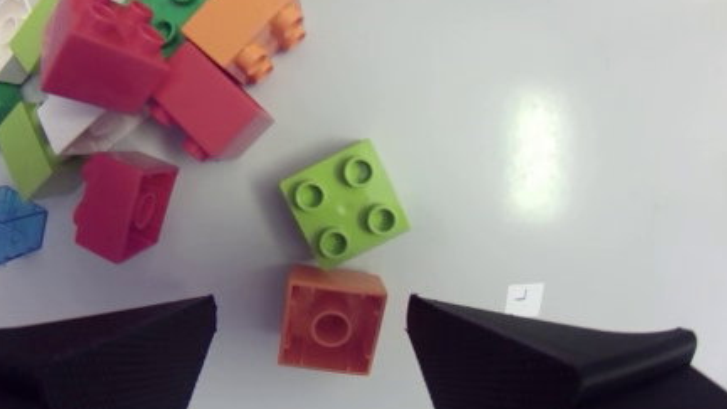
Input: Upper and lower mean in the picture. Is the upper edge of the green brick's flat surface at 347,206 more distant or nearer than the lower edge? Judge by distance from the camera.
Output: Nearer
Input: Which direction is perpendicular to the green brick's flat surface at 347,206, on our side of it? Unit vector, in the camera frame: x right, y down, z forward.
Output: (0.11, 0.15, -0.98)
